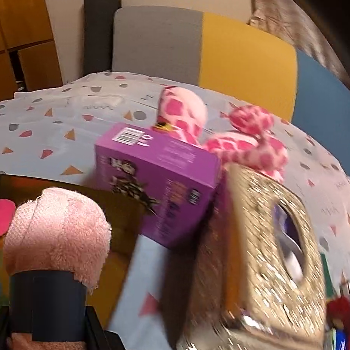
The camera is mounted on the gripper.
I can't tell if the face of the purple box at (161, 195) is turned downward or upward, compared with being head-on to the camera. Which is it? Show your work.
Normal (right, down, forward): [-0.28, 0.50, -0.82]
Result: down

